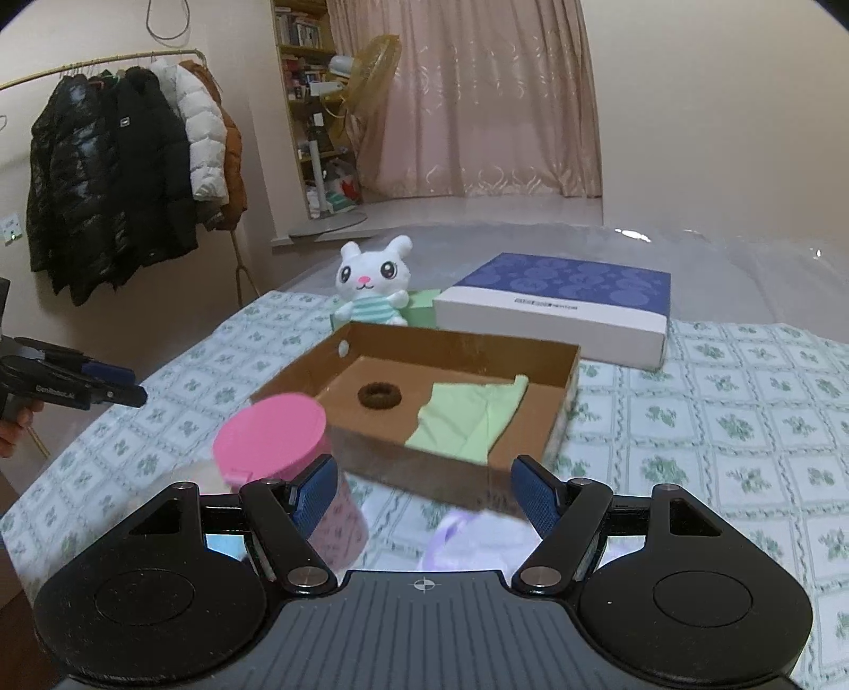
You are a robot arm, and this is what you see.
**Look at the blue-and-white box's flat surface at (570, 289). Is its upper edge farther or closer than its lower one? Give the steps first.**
Normal (right, down, forward): x=-0.14, y=-0.88, z=-0.46
Result: Farther

